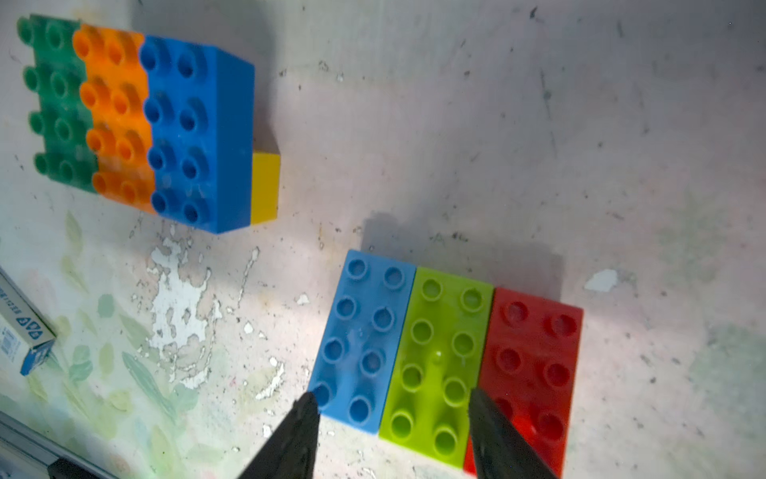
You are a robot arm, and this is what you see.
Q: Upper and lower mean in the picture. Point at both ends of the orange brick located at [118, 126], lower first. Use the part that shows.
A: [128, 213] and [107, 23]
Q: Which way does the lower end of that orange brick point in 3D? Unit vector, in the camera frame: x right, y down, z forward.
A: (-0.19, 0.93, 0.30)
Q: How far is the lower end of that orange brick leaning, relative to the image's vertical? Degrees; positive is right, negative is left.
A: 6
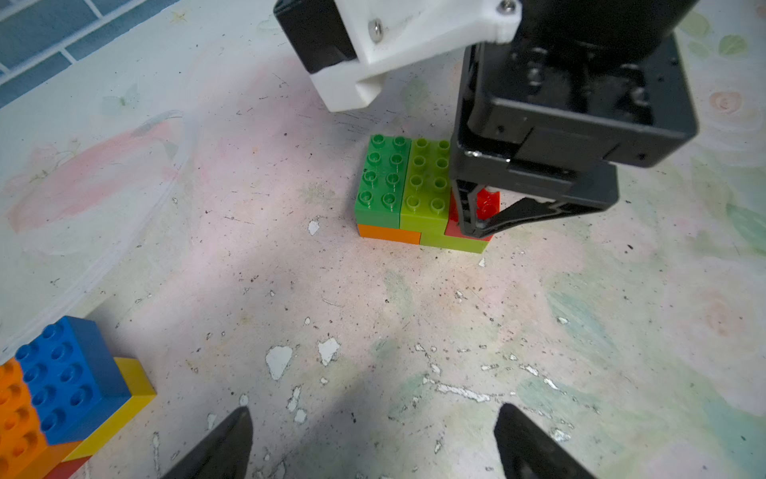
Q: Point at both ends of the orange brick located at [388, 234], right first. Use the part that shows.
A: [420, 238] and [357, 229]
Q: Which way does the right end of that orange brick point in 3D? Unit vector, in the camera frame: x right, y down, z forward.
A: (0.99, 0.14, -0.10)
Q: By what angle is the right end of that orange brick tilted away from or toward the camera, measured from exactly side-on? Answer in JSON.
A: {"direction": "toward", "degrees": 5}
